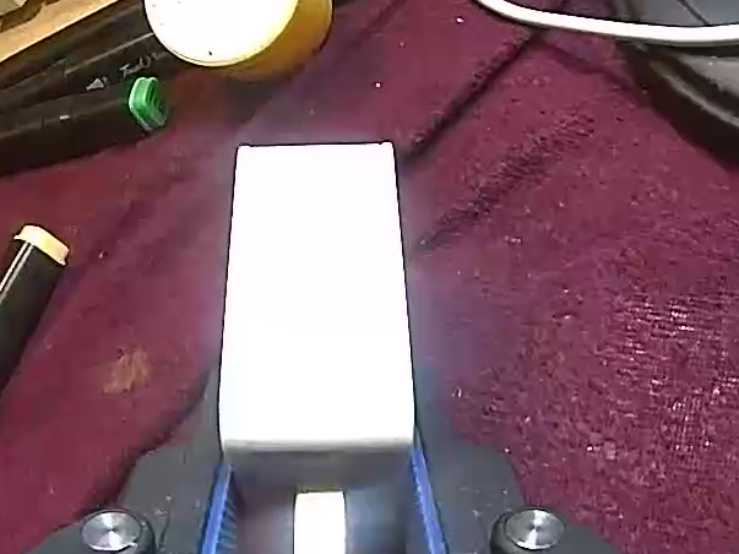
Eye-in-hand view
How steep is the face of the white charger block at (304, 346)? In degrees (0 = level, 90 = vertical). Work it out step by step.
Normal (right, down, forward): (0.00, -0.53, -0.85)
Up: (-0.35, -0.48, -0.80)
Result: 20°
